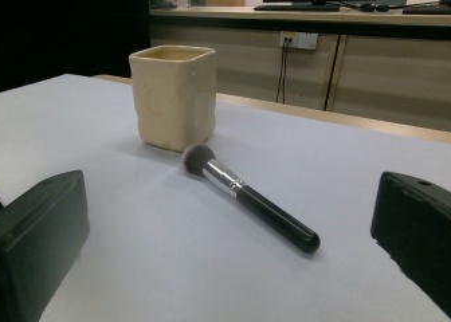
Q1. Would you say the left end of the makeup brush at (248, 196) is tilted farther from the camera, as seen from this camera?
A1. yes

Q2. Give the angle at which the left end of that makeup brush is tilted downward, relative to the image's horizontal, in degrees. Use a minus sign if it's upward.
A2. -37

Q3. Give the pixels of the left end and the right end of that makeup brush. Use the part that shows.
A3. (185, 149) and (317, 248)

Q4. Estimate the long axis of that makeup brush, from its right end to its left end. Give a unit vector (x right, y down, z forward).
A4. [-0.64, -0.43, 0.64]

